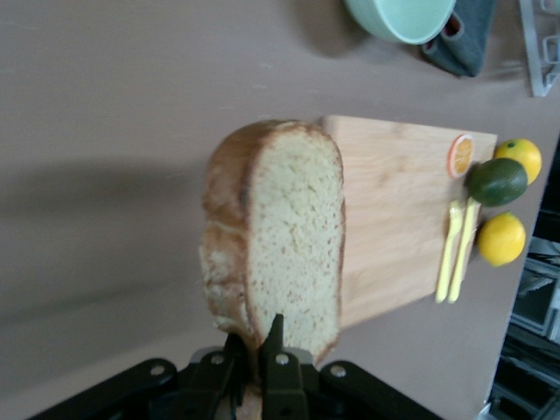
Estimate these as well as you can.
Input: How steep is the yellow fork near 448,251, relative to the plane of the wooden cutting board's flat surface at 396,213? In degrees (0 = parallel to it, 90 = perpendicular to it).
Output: 3°.
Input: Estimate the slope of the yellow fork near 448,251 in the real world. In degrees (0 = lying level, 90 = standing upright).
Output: 2°.
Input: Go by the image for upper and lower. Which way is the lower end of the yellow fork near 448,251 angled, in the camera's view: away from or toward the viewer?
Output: Away.
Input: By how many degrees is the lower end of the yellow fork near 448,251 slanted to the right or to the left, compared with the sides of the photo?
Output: 11° left.
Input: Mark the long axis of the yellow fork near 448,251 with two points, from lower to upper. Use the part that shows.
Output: 438,302 and 458,200
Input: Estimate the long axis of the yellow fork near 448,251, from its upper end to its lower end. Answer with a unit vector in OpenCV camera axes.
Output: x=-0.01, y=0.94, z=0.34
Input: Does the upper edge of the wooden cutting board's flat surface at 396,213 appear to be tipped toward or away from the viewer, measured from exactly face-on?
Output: Toward.
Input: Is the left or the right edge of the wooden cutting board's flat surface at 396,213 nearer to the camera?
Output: Left.
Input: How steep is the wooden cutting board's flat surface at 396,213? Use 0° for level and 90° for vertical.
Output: 1°.
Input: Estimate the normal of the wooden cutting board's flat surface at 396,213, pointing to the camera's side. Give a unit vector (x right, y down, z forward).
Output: x=0.55, y=0.24, z=-0.80
